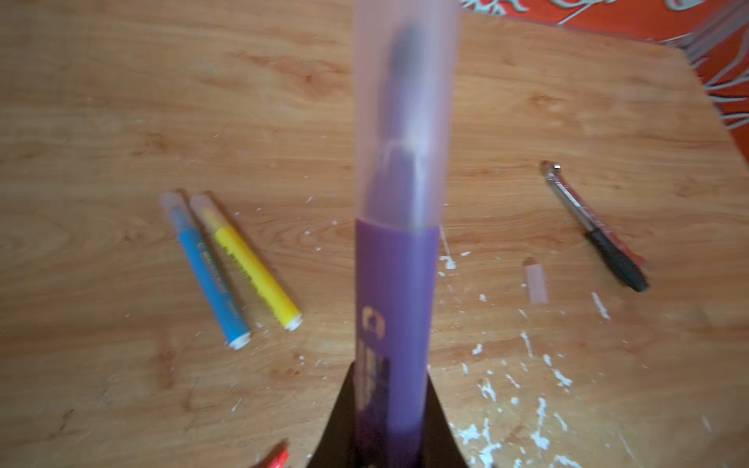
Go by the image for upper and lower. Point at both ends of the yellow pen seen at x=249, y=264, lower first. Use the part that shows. x=298, y=326 and x=194, y=195
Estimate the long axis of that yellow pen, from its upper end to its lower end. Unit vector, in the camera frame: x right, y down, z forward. (0.69, 0.71, -0.13)
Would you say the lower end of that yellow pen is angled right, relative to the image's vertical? Yes.
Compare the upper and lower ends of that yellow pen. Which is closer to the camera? Lower.
